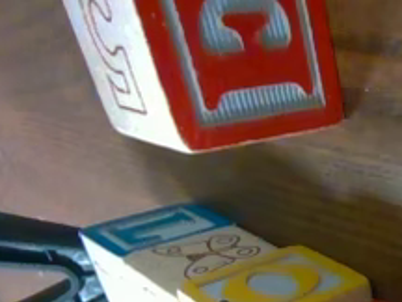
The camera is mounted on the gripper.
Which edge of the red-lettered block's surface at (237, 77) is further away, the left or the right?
right

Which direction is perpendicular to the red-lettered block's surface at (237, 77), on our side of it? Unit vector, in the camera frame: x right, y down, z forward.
x=0.36, y=0.09, z=-0.93

